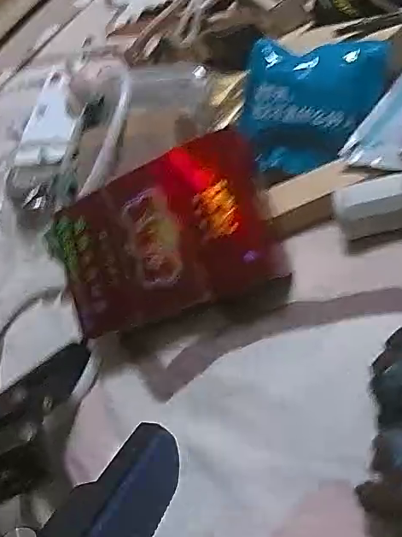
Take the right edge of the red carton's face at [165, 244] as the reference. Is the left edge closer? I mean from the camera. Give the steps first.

Normal (right, down, forward): x=-0.44, y=0.02, z=-0.90
Result: No.

